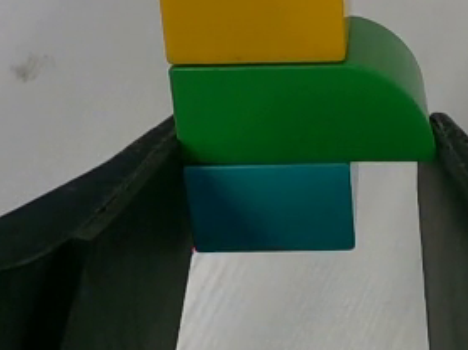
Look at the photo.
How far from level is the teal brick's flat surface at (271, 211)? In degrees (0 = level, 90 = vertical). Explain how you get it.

Normal (right, down, forward): (-0.18, 0.46, -0.87)
Up: (-0.18, -0.10, -0.98)
Result: 33 degrees

